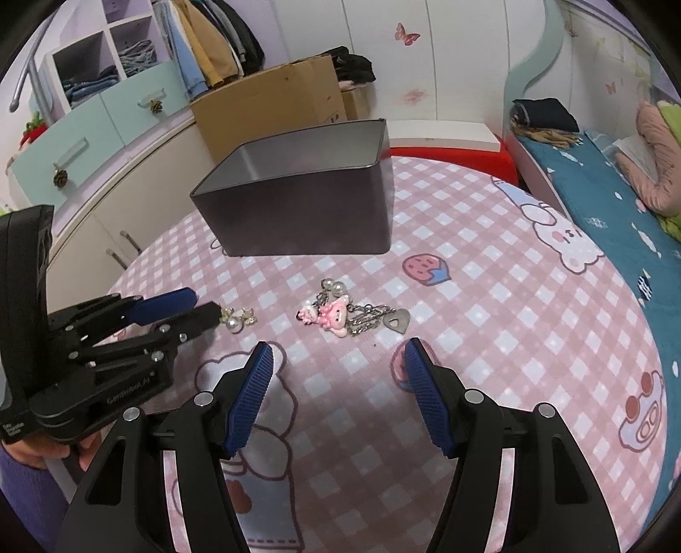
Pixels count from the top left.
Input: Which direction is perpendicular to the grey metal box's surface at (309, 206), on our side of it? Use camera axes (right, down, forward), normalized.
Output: [-0.18, 0.78, -0.60]
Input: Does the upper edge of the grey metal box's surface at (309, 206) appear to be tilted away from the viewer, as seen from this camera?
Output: No.
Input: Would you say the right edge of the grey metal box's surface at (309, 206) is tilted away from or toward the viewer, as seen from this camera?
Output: Toward the viewer.
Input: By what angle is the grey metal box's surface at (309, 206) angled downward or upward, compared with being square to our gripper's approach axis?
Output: 39 degrees downward.
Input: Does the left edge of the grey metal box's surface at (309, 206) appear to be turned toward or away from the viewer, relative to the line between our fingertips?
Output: Away from the viewer.
